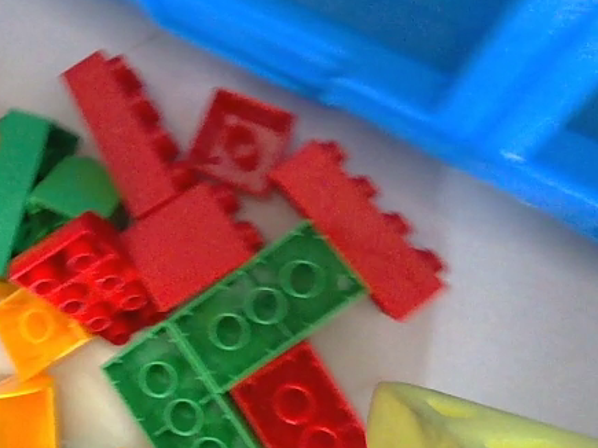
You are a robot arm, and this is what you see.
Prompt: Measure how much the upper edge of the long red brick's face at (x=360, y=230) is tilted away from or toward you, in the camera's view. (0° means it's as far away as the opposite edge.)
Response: away by 2 deg

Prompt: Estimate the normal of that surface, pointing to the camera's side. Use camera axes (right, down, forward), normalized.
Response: x=0.01, y=-0.05, z=-1.00

